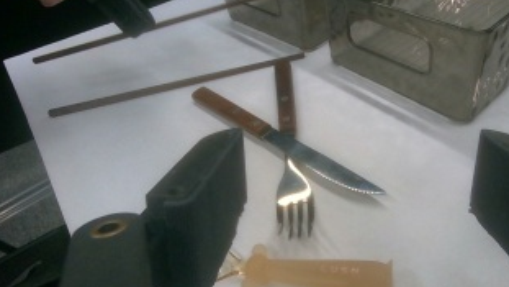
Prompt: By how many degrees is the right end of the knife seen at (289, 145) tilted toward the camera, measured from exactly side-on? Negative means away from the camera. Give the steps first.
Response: Ends: right (380, 199); left (195, 90)
Axis, left to right (right, down, forward): x=0.64, y=0.41, z=-0.65
Result: 39

